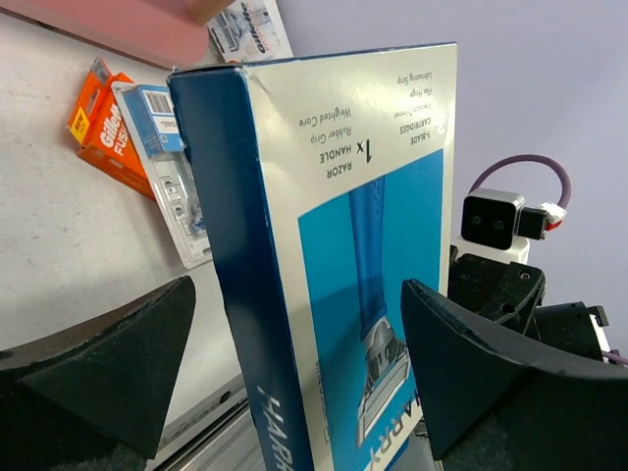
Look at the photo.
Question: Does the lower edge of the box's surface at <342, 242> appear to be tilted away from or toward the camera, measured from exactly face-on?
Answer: Away

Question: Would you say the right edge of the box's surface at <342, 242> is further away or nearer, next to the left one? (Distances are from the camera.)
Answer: Further away

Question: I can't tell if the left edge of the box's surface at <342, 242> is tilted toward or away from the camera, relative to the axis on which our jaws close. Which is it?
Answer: Toward

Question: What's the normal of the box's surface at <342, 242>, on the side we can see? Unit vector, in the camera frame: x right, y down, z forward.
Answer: (0.73, 0.20, -0.65)

